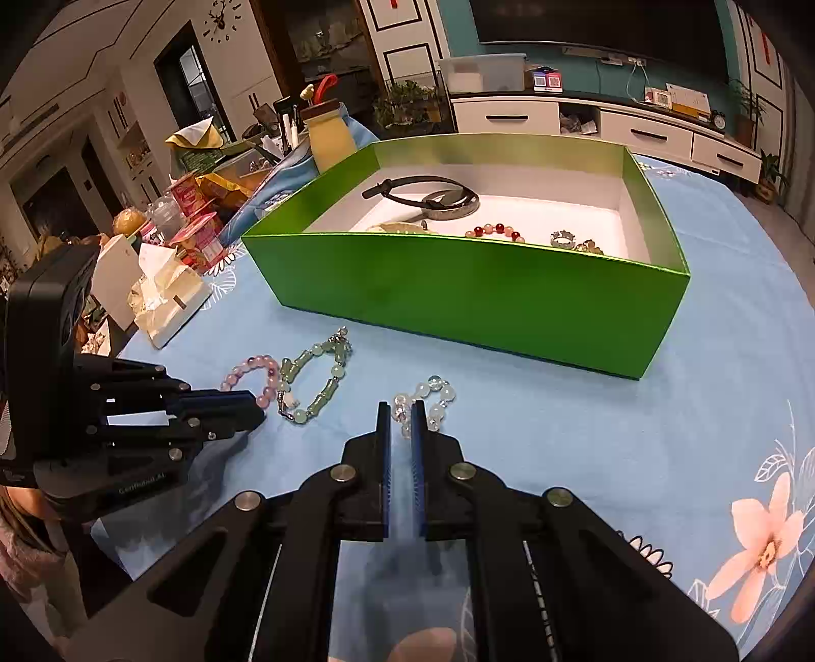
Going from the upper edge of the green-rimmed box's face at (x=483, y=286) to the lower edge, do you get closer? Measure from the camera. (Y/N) N
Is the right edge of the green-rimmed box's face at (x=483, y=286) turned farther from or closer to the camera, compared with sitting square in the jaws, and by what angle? closer by 25 degrees
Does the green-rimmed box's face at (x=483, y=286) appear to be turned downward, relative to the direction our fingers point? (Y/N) Y
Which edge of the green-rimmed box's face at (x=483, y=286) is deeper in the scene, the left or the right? left
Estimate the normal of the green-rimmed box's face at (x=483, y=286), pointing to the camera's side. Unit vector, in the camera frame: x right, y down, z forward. [-0.42, 0.73, -0.54]
